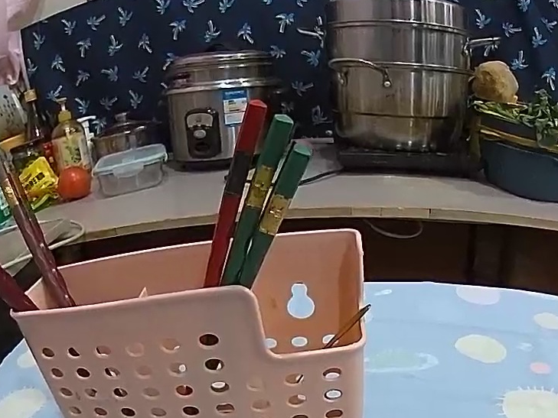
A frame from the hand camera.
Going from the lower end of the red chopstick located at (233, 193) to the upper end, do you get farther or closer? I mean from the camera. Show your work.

Ends: upper (258, 100); lower (211, 288)
Axis, lower to upper (right, down, forward): [0.26, -0.89, -0.37]
Result: Closer.

